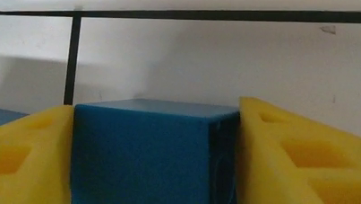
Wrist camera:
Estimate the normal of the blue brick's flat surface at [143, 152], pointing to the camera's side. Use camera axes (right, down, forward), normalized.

x=-0.35, y=0.17, z=-0.92

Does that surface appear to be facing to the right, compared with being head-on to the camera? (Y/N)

N

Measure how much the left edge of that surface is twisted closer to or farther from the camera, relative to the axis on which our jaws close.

Farther by 25 degrees.

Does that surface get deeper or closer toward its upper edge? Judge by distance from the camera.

Closer.

